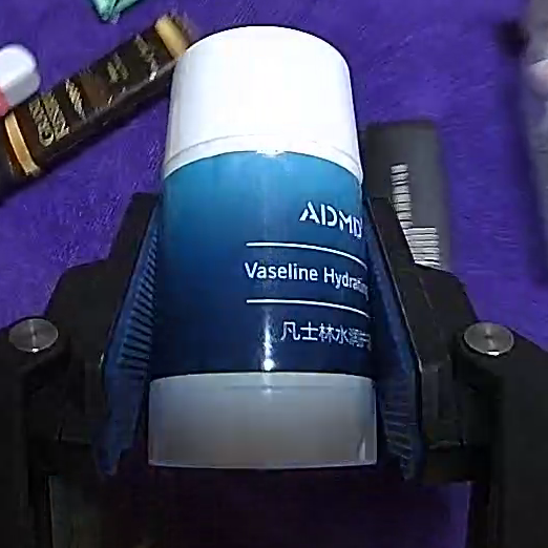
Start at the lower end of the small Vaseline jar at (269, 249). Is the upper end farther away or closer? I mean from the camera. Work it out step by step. Ends: upper (273, 26); lower (263, 470)
Axis, lower to upper (right, down, forward): x=0.02, y=-0.98, z=0.19
Result: farther away
